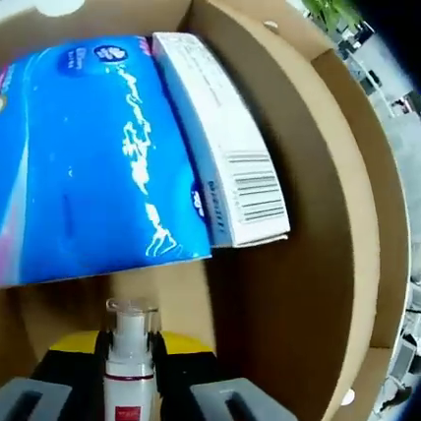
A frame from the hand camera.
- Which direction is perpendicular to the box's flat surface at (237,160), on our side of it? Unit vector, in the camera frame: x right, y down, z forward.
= x=0.34, y=-0.20, z=-0.92
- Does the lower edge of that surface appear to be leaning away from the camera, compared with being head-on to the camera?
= no
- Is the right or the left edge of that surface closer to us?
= left
